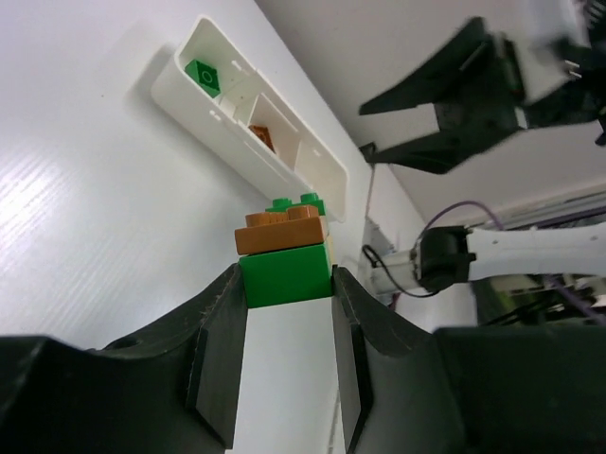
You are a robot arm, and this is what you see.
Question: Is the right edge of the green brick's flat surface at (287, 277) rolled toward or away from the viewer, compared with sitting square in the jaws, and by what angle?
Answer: Toward by 3°.

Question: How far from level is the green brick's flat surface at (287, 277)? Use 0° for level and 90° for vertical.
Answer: 60°.

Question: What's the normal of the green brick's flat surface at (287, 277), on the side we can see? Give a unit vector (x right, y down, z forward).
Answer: x=-0.07, y=0.03, z=-1.00

